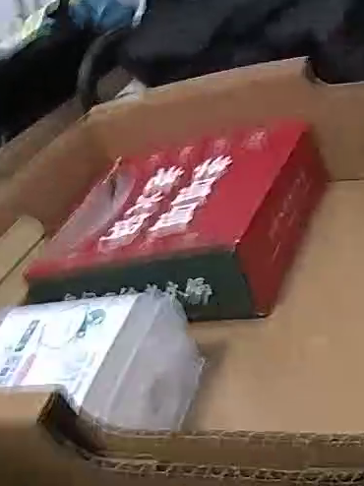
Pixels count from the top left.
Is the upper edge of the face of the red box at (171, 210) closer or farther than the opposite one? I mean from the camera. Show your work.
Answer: Normal (right, down, forward): (-0.36, -0.80, -0.49)
Result: Farther
